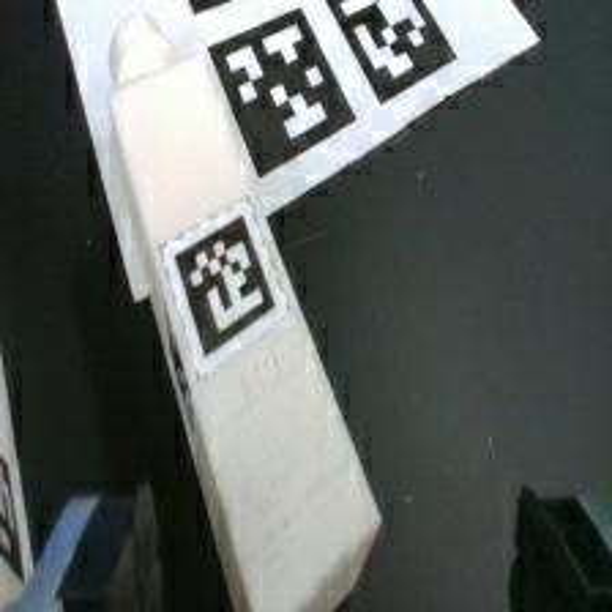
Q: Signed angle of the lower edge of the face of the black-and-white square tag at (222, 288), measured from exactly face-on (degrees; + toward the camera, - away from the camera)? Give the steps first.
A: Normal (right, down, forward): (0.11, -0.58, -0.81)
Result: 37
